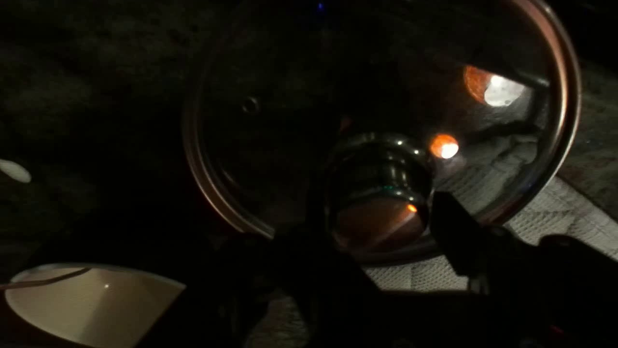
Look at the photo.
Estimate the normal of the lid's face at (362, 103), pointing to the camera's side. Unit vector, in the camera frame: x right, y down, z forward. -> x=-0.07, y=0.61, z=-0.79
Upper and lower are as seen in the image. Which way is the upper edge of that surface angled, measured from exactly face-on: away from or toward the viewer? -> toward
